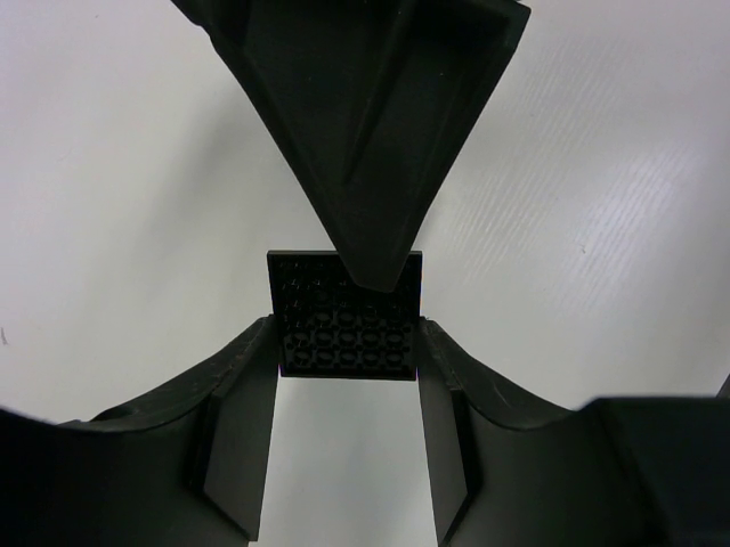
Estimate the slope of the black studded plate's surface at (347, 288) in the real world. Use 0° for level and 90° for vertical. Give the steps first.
Normal (right, down, forward): [-0.03, 0.37, -0.93]
Up: [-0.06, 0.05, -1.00]
Result: 19°
